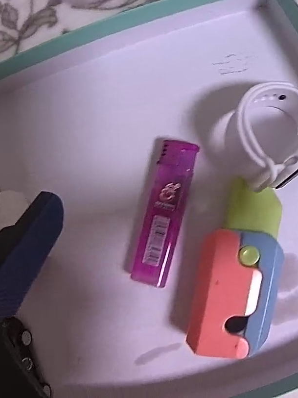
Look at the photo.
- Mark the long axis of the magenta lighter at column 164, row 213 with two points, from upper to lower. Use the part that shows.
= column 181, row 140 and column 147, row 285
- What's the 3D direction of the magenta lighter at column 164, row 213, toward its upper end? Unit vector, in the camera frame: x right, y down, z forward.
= [0.24, -0.97, 0.01]
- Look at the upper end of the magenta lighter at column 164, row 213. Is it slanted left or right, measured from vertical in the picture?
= Right
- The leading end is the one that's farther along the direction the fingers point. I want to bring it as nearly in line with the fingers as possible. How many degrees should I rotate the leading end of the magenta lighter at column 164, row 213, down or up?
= Turn it down by 56 deg
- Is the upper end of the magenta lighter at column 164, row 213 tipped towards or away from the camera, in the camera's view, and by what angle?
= Towards by 2 deg
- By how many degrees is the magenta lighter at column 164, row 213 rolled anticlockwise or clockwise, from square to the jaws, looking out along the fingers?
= Clockwise by 15 deg
